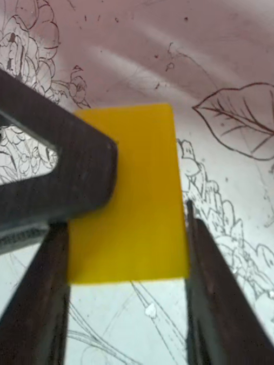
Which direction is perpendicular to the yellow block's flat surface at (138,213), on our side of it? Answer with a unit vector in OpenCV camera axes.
[-0.06, -0.24, -0.97]
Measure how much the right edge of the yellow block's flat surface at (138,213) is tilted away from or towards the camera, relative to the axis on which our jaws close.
5° towards
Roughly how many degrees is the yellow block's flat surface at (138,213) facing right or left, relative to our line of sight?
3° left
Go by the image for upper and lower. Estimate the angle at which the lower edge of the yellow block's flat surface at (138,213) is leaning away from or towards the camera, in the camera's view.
10° towards
